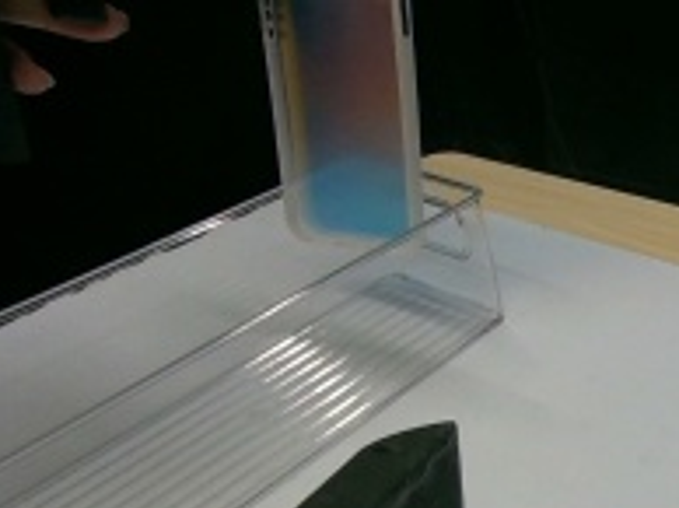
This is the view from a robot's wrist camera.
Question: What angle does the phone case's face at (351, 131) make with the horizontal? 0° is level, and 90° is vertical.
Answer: 79°

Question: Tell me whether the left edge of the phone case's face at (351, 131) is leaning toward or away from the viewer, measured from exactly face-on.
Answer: away from the viewer

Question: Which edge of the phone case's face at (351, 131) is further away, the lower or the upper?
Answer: the lower edge

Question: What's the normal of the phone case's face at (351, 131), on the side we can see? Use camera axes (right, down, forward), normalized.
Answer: (-0.54, 0.34, -0.77)

